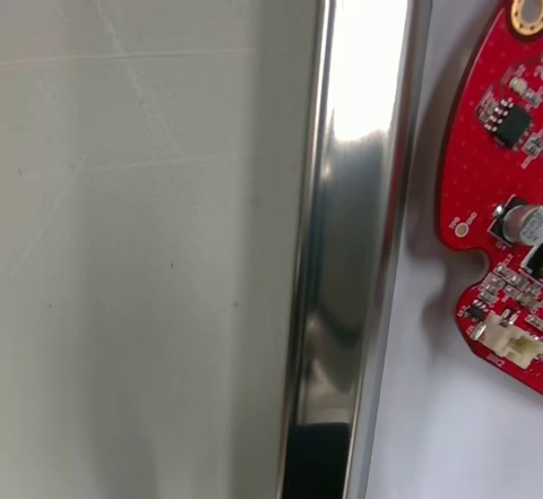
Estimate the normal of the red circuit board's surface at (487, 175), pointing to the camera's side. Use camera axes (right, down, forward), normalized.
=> x=0.07, y=0.14, z=-0.99
